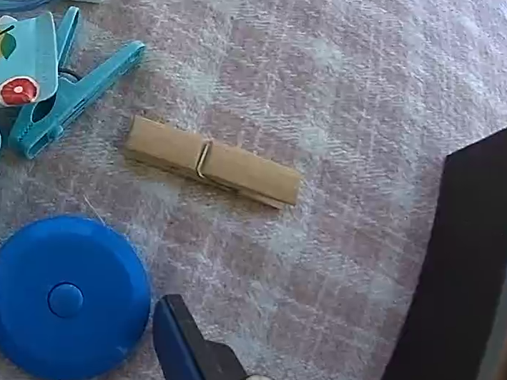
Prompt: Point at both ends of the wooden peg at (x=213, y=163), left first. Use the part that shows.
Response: (x=126, y=133) and (x=299, y=195)

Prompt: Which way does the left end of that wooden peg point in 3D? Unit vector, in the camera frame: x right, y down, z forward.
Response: x=-0.90, y=-0.32, z=-0.29

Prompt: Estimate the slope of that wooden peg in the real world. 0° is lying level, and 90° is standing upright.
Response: 0°

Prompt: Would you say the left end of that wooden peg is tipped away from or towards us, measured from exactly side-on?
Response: towards

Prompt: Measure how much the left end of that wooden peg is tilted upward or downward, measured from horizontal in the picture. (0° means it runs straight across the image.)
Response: up by 20°

